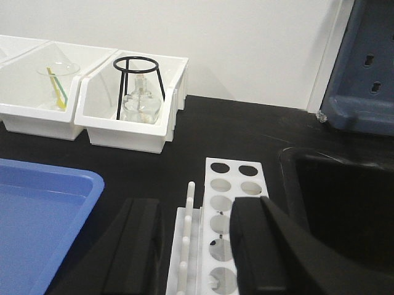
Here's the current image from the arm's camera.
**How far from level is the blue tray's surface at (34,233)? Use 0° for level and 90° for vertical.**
1 degree.

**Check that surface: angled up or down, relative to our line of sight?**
Up.

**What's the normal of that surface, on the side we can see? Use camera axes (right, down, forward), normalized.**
[0.07, -0.82, -0.57]

